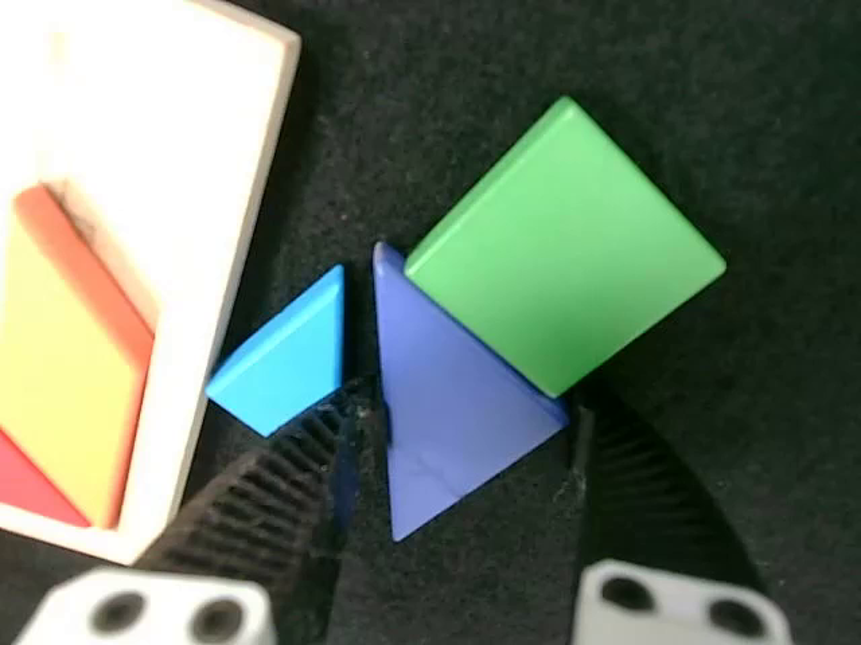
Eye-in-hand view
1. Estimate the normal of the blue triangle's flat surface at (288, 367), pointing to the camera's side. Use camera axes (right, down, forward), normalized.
(-0.04, 0.53, -0.85)
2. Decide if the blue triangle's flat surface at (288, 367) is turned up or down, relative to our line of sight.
down
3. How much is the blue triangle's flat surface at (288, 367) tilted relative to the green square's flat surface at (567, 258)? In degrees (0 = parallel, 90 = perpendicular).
2 deg
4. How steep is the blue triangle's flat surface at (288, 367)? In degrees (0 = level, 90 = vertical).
2 deg
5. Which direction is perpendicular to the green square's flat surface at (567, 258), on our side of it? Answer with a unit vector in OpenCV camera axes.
(-0.07, 0.53, -0.85)
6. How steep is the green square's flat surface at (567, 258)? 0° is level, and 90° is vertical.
2 deg
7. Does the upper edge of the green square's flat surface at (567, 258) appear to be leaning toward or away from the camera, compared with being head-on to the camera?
toward
